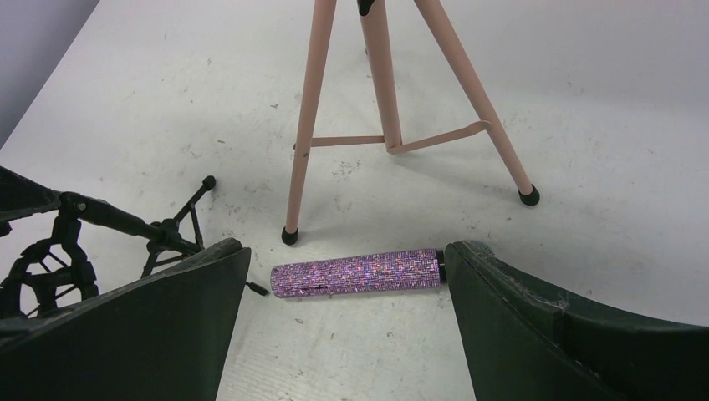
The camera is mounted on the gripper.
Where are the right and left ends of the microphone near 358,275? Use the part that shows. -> 444,266 and 271,283
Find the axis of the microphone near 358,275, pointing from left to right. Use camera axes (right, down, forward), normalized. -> (0.98, -0.13, -0.18)
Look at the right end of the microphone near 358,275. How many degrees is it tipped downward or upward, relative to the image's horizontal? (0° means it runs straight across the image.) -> Upward by 5°
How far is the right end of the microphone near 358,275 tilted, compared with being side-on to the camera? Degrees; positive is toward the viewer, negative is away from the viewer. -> 12
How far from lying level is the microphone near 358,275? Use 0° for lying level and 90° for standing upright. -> 2°
